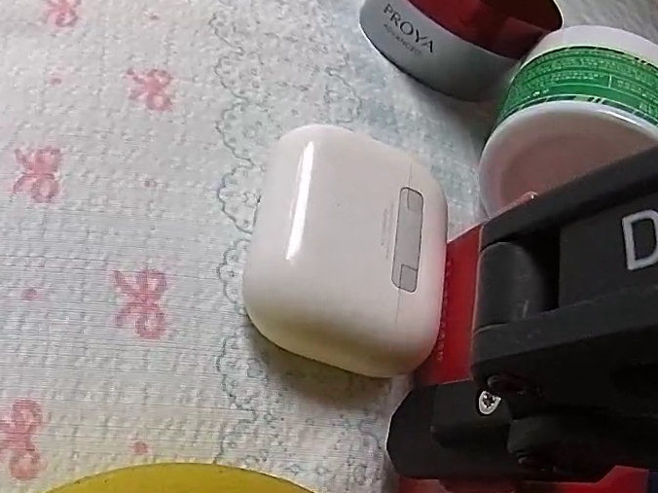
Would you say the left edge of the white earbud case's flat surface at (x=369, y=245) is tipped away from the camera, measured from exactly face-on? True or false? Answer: False
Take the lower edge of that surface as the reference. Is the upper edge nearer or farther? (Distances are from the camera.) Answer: Farther
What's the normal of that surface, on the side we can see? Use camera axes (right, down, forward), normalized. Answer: [0.35, -0.46, -0.82]
